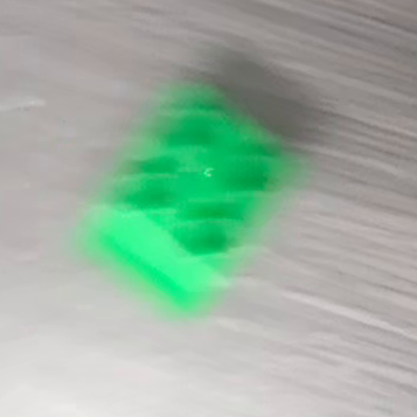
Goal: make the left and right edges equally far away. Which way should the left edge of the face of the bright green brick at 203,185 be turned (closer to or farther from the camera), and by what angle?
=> turn it closer to the camera by 5 degrees
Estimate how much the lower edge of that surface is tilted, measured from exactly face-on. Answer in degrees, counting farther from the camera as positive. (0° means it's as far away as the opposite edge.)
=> 0
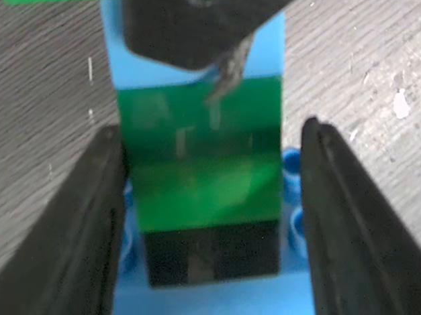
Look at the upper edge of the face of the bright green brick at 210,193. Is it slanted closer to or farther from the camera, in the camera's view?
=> closer
